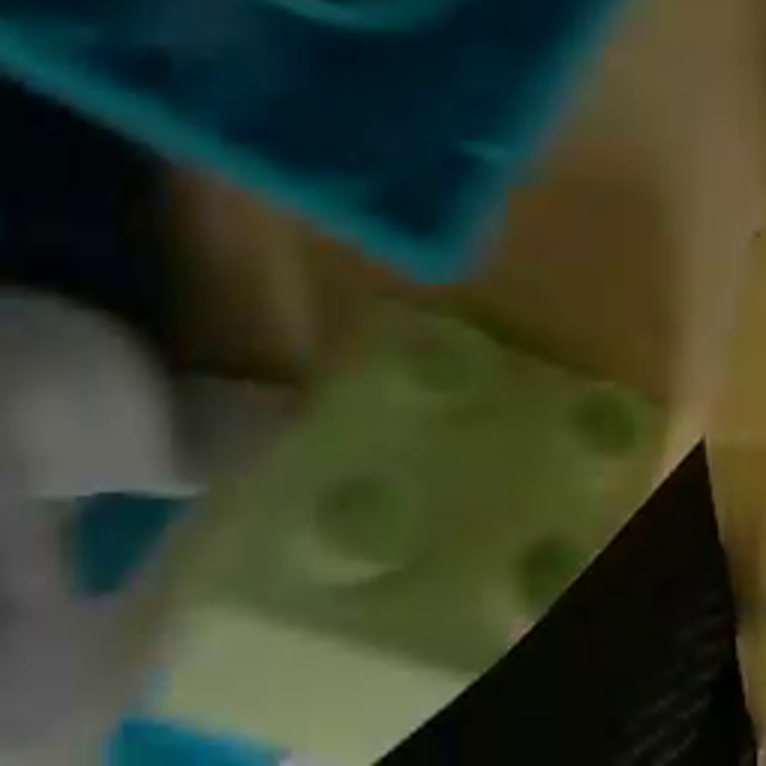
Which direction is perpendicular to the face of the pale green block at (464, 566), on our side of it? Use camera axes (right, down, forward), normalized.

[0.16, -0.51, -0.84]

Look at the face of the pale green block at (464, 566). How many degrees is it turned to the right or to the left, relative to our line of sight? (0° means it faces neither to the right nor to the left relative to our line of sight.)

12° right

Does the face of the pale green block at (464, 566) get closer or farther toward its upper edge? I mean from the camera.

farther

